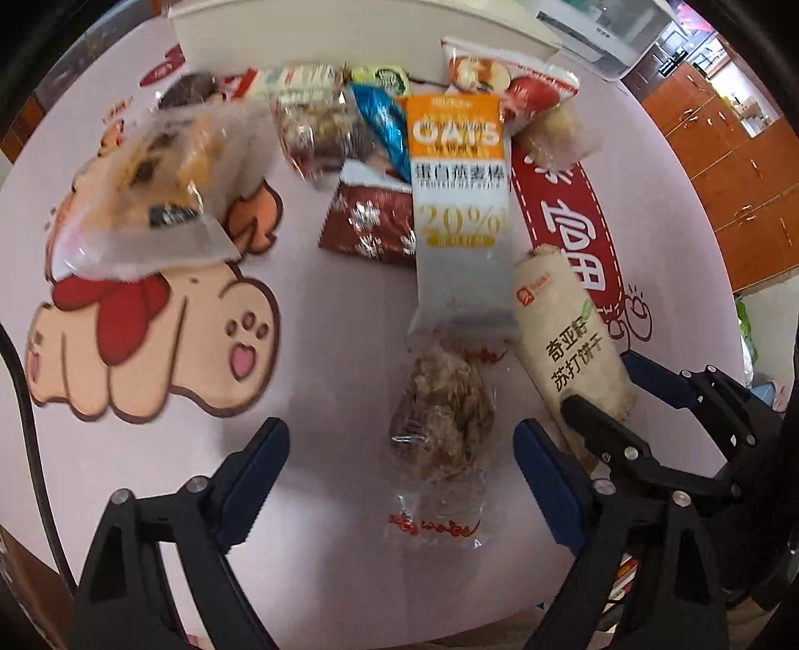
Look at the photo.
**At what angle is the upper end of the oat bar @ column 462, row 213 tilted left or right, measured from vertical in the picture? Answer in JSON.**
{"direction": "left", "degrees": 2}

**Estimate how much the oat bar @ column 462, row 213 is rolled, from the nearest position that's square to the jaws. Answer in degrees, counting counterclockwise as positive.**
1

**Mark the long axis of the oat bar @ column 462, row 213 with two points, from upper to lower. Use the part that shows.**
column 453, row 91 and column 462, row 336

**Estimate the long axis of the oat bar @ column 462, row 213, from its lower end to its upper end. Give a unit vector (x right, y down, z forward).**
x=-0.01, y=-0.99, z=-0.15

